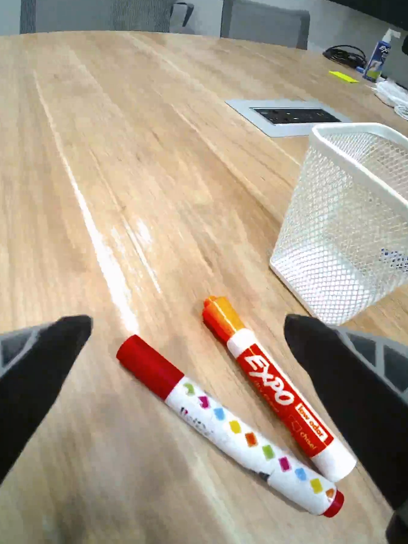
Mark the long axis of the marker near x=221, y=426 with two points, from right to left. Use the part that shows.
x=339, y=510 and x=123, y=342

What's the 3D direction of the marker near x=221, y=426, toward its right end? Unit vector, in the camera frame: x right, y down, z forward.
[0.80, 0.56, -0.24]

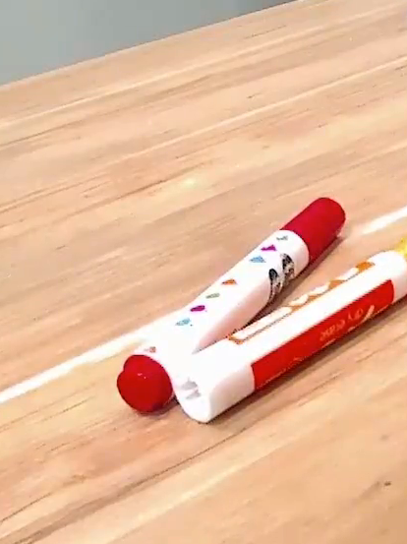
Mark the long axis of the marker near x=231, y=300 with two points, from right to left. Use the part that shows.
x=342, y=207 and x=119, y=394

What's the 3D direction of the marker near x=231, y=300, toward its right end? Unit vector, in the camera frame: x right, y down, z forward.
[0.53, -0.40, 0.74]

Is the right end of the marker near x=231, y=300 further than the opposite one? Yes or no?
yes

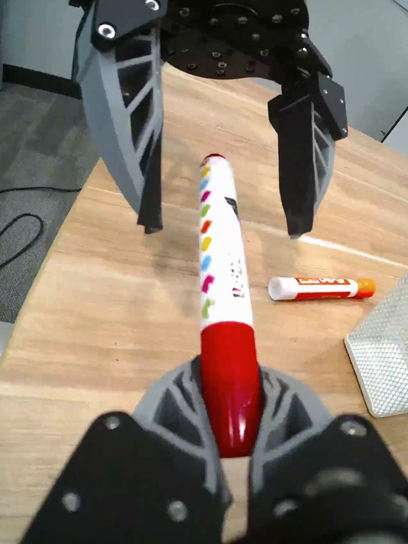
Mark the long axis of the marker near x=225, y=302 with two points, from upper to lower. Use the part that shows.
x=217, y=154 and x=235, y=456

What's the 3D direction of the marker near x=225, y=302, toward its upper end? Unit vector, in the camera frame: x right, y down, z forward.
[-0.01, -0.79, 0.61]

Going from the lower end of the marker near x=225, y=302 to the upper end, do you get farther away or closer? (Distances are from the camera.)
farther away

